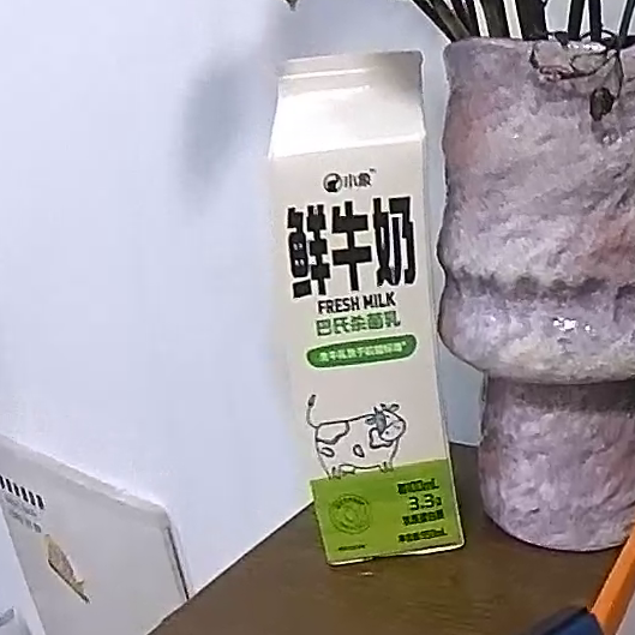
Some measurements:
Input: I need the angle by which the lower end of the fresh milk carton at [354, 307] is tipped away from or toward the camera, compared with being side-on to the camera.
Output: away from the camera by 15°
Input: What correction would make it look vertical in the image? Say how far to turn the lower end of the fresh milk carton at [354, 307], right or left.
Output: turn it left by 4°
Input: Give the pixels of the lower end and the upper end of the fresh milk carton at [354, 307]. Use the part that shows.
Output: [385, 558] and [352, 55]
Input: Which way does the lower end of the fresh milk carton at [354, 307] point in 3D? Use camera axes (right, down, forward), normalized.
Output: x=0.09, y=0.96, z=0.24
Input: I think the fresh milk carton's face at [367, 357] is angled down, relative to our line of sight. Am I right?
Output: yes
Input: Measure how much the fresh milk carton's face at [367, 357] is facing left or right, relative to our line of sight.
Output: left by 2°
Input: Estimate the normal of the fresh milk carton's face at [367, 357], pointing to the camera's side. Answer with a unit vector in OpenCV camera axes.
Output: x=-0.09, y=0.27, z=-0.96
